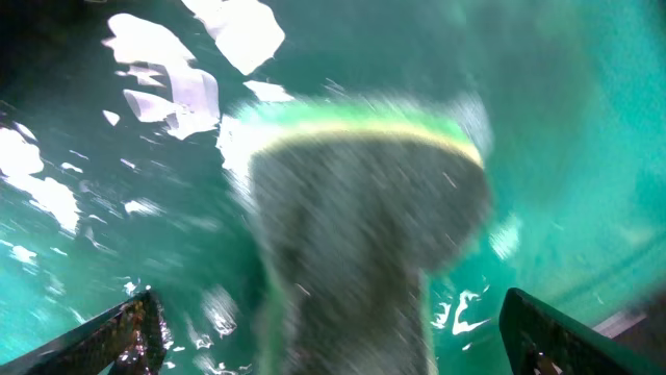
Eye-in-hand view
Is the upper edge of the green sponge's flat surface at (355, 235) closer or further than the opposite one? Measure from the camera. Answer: closer
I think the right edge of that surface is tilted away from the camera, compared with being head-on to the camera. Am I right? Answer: yes
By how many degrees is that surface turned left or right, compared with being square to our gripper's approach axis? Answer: right by 8 deg
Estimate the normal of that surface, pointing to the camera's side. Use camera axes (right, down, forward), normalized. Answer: [0.13, 0.29, -0.95]
